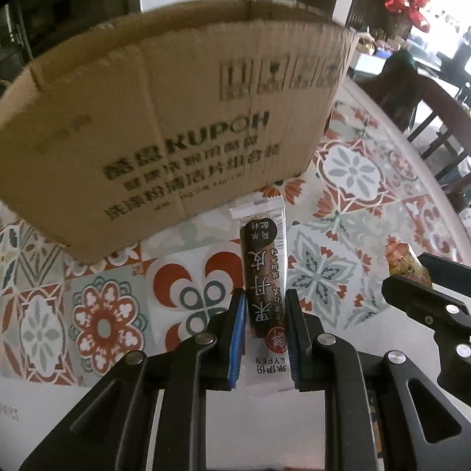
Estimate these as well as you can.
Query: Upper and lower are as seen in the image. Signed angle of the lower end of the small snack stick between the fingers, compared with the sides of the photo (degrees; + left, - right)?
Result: -2
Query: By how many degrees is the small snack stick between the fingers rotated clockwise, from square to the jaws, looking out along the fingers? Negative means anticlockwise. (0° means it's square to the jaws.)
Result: -2
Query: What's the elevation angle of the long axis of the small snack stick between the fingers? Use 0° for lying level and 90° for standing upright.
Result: 6°
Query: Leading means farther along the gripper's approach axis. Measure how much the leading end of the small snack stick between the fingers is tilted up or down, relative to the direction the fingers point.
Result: 56° up
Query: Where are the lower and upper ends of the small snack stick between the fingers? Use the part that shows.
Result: x=268, y=391 and x=262, y=197
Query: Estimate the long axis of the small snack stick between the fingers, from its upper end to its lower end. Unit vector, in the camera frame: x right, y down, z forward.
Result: x=-0.01, y=0.95, z=-0.33
